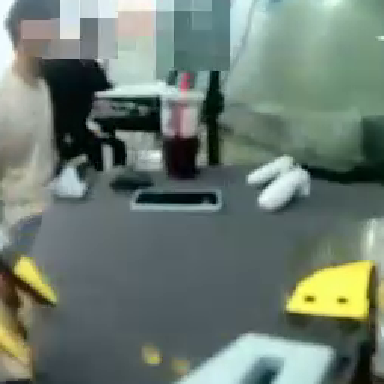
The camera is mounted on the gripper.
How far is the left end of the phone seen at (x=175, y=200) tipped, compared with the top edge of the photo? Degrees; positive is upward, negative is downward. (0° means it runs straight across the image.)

2

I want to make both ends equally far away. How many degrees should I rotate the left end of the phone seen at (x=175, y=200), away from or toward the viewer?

Turn it toward the viewer by 12 deg

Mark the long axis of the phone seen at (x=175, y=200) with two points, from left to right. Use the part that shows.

(x=130, y=198) and (x=221, y=201)

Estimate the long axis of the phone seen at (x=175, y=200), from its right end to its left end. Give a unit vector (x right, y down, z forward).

x=-0.99, y=0.01, z=0.16

